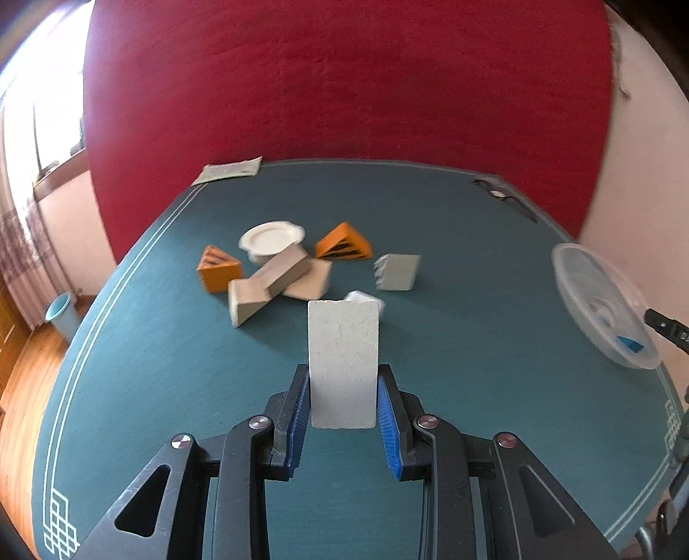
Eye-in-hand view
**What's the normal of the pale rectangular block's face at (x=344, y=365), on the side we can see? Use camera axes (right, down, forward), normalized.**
[-0.01, -0.05, -1.00]

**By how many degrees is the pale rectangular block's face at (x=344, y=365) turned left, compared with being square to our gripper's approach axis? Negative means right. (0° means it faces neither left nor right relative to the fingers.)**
1

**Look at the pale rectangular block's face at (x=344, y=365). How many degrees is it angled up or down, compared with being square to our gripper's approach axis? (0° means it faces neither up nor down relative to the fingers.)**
up by 14 deg

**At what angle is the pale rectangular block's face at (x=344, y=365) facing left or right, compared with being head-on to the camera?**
left by 1 deg

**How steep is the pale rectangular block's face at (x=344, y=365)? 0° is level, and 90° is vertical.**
46 deg

